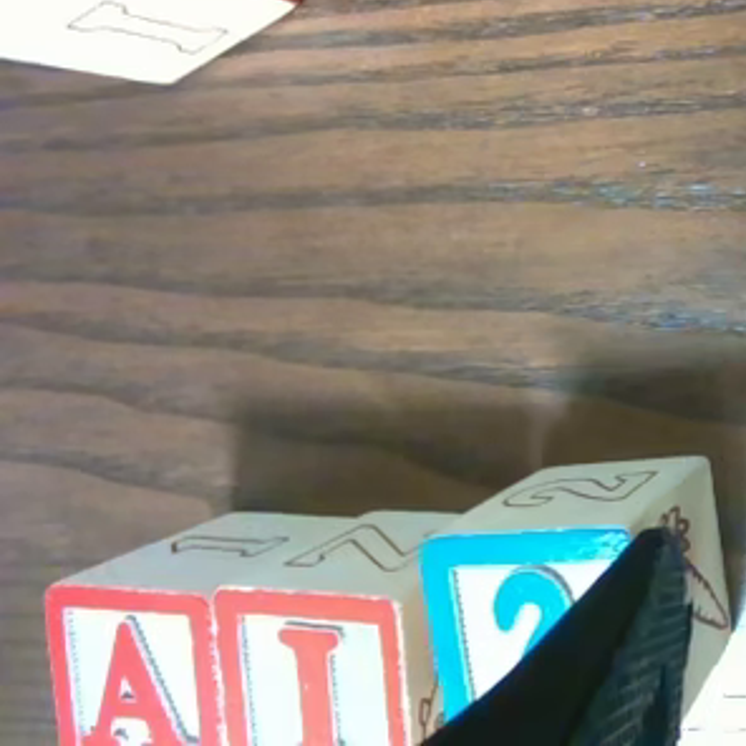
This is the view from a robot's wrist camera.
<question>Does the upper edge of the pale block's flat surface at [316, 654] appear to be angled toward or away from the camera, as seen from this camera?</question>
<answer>Toward the camera</answer>
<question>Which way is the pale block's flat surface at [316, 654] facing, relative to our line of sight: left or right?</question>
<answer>Left</answer>
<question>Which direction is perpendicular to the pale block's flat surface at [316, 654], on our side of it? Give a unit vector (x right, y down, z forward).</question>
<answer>x=-0.64, y=0.14, z=-0.76</answer>
